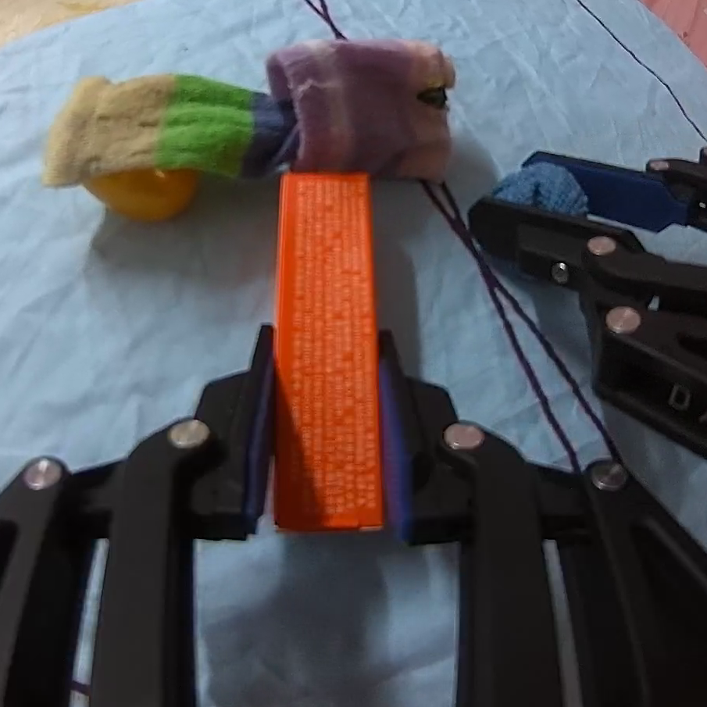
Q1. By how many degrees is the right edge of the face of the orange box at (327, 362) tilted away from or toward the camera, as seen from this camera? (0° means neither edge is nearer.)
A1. away by 2°

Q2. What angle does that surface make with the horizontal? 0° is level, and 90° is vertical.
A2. 2°

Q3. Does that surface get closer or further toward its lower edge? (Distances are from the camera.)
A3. closer

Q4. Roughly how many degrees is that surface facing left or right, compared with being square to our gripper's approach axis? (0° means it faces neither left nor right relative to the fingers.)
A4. right by 1°

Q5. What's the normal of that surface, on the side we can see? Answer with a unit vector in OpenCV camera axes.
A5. (0.08, -0.27, -0.96)

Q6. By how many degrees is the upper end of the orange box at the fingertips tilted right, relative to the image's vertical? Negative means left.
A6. -2

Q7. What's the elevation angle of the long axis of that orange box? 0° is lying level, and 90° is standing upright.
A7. 1°

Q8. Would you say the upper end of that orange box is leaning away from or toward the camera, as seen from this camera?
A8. away

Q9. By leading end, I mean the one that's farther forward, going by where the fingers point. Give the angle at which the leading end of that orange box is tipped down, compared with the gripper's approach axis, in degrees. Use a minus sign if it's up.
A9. -45

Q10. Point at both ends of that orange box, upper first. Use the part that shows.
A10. (320, 171) and (333, 532)

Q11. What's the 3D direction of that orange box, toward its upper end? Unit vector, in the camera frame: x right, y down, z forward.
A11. (-0.06, -0.96, 0.27)

